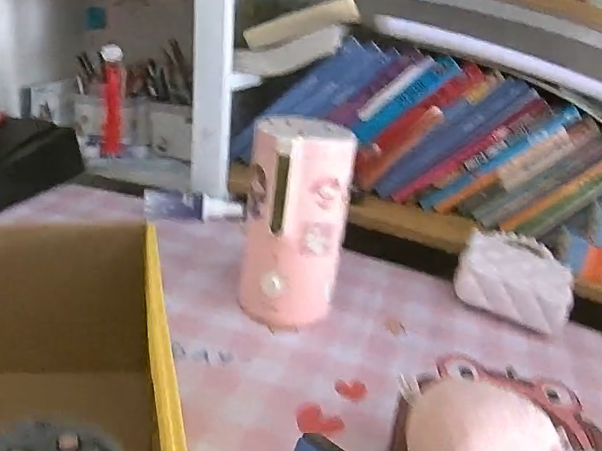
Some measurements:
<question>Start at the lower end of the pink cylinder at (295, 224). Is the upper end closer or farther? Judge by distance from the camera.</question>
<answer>closer</answer>
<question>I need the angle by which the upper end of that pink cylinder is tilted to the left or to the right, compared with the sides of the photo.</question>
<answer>10 degrees to the right</answer>
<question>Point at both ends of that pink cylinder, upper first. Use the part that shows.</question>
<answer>(312, 119) and (275, 329)</answer>
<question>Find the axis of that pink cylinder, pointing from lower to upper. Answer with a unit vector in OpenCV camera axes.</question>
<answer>[0.17, -0.92, -0.36]</answer>
